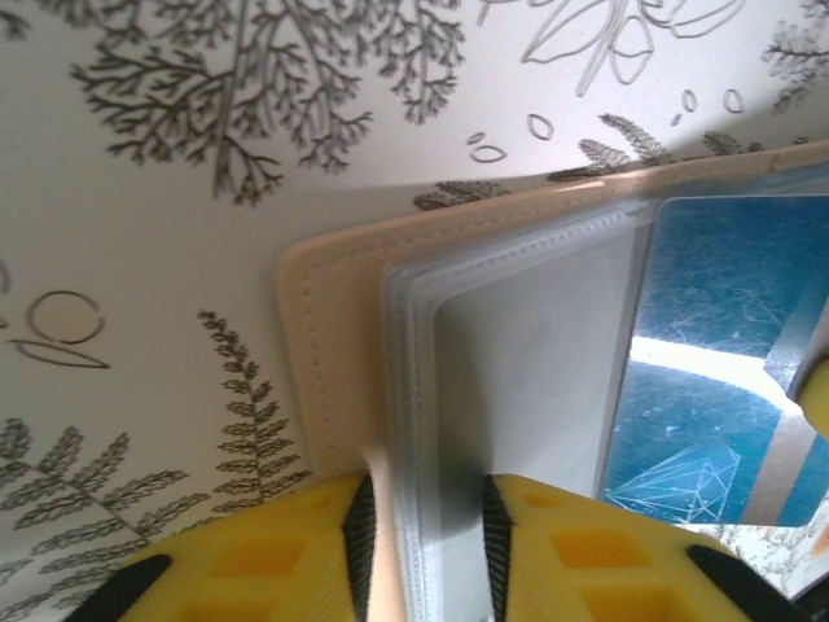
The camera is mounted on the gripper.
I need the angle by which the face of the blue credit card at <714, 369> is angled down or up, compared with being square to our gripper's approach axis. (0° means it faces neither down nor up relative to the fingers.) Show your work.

Normal (right, down, forward): [-0.02, 0.47, -0.88]
Fingers: [0.01, -0.43, 0.90]
Result: Down by 3 degrees

